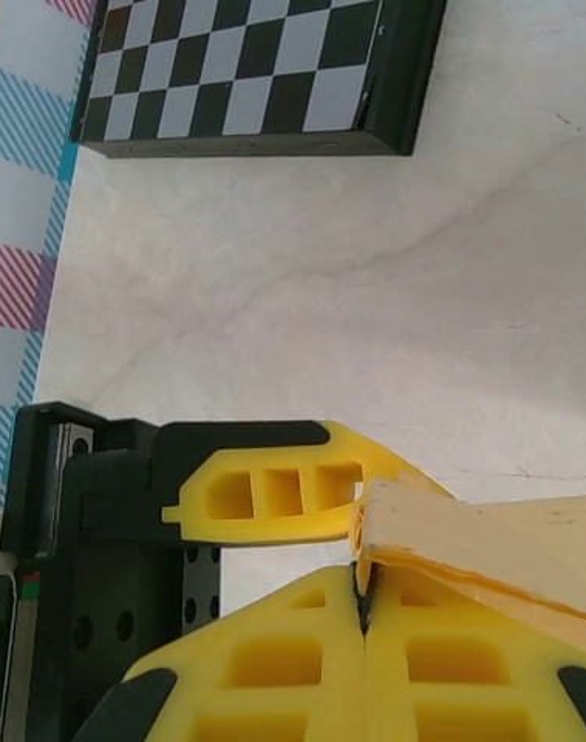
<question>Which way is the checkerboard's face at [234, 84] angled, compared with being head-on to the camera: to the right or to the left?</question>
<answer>To the left</answer>
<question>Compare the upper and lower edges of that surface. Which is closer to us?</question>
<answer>The lower edge</answer>
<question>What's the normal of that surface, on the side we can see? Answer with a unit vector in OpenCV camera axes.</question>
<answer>(-0.66, -0.10, -0.74)</answer>
